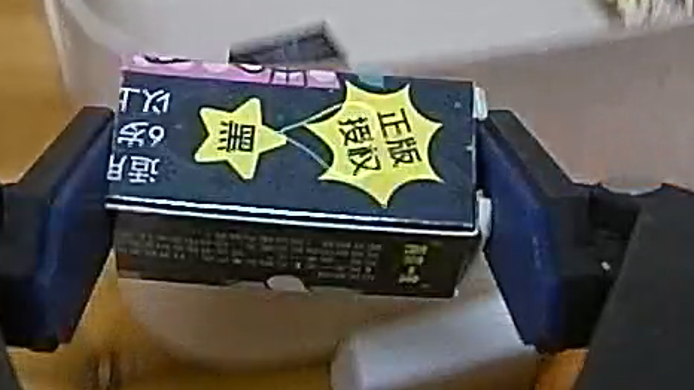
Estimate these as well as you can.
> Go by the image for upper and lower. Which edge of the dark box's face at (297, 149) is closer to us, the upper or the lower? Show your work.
Normal (right, down, forward): [0.10, -0.55, -0.83]
Result: Lower
